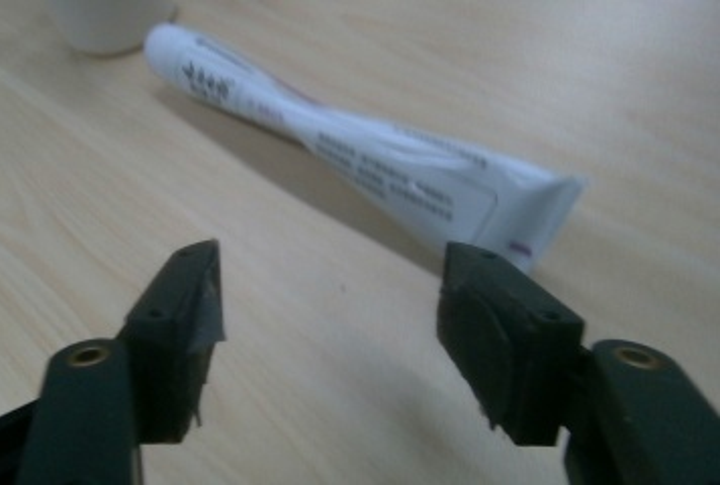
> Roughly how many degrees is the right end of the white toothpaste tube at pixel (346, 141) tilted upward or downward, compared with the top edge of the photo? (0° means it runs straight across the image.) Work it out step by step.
Ends: right (546, 247); left (146, 36)
Result: 28° downward.
